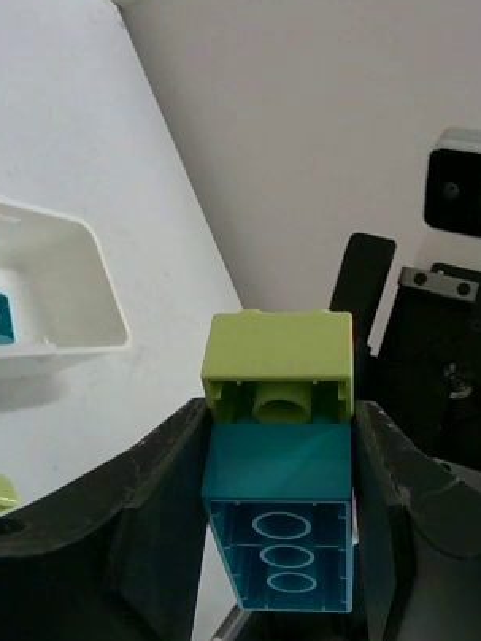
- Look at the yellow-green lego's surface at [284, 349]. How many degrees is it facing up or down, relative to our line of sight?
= Up by 42 degrees.
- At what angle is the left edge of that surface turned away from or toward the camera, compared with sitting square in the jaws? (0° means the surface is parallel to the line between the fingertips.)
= Away by 1 degree.
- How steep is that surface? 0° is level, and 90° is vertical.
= 66 degrees.
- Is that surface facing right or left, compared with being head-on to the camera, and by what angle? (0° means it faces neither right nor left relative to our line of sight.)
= Left by 5 degrees.
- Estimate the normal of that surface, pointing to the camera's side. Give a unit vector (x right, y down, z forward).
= [-0.12, -0.70, -0.71]
